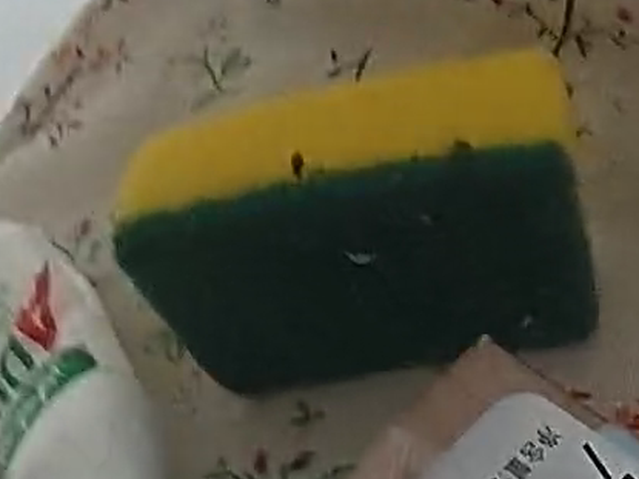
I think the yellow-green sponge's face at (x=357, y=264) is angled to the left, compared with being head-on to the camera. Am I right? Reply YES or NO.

YES

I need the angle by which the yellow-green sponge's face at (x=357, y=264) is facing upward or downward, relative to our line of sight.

50 degrees downward

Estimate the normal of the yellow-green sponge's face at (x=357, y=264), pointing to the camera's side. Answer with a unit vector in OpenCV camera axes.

[-0.12, 0.74, -0.66]

